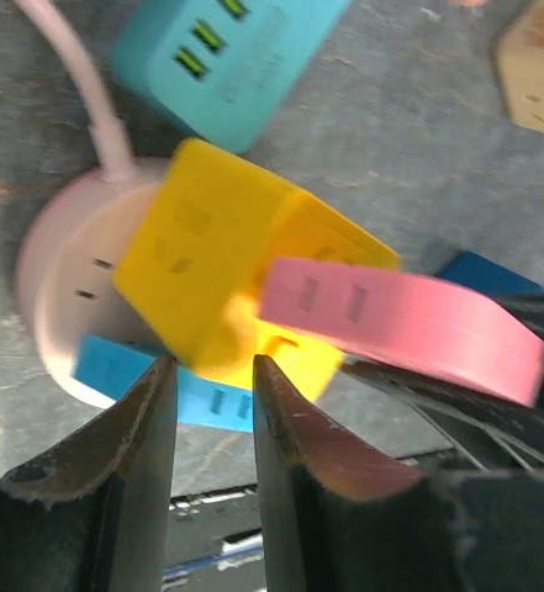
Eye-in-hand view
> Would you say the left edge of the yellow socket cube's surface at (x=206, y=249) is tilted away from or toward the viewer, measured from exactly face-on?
away from the viewer
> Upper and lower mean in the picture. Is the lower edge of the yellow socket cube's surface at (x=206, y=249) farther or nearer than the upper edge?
nearer
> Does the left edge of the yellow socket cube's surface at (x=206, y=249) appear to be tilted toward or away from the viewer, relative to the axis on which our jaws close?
away from the viewer
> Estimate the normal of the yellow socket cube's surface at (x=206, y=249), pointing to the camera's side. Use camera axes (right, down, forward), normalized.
[-0.57, -0.14, -0.81]
